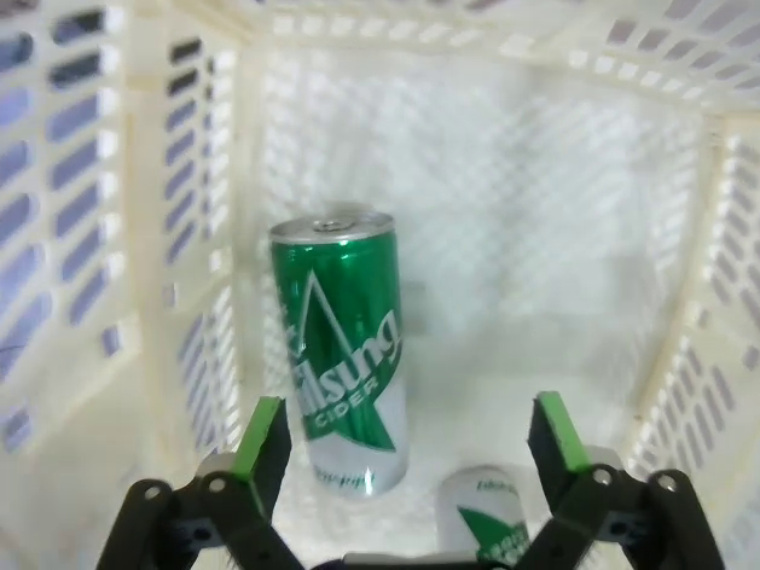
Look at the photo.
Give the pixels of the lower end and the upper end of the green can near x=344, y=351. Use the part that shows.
x=369, y=496 and x=323, y=206

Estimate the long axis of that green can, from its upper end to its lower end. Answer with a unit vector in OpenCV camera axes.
x=0.10, y=0.94, z=0.33

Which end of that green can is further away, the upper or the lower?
The lower end

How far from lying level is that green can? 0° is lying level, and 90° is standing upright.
0 degrees

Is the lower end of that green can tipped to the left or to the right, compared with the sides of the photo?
To the right

